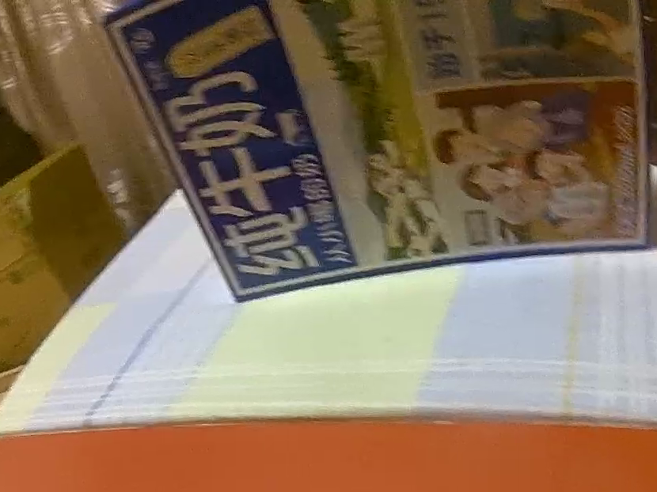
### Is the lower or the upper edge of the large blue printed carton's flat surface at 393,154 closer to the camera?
the upper edge

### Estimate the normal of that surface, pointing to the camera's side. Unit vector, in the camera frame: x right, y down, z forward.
x=-0.14, y=0.49, z=-0.86

